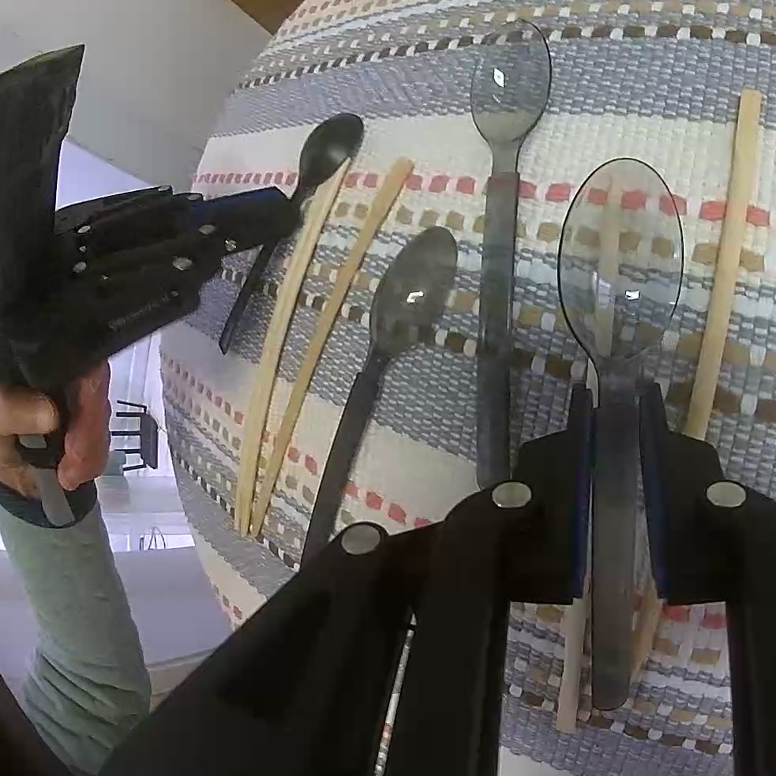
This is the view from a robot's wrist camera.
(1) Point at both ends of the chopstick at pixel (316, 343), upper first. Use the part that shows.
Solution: (407, 159) and (256, 538)
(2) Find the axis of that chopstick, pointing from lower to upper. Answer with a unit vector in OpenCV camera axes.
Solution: x=0.41, y=-0.84, z=-0.36
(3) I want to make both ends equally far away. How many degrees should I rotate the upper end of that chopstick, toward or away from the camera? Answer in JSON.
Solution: {"turn": "away", "degrees": 24}
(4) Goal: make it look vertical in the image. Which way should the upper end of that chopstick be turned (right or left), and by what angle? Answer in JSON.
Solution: {"turn": "left", "degrees": 22}
